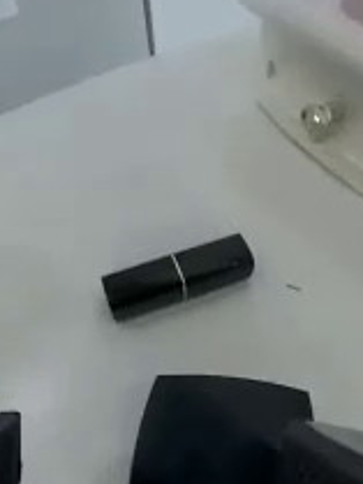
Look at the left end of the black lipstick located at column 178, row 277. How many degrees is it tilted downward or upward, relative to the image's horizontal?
Downward by 19°.

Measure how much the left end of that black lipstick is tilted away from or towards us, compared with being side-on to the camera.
Towards us by 8°.

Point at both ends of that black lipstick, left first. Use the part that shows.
column 106, row 302 and column 251, row 252

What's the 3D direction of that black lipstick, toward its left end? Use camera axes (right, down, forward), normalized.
(-0.94, 0.31, -0.17)

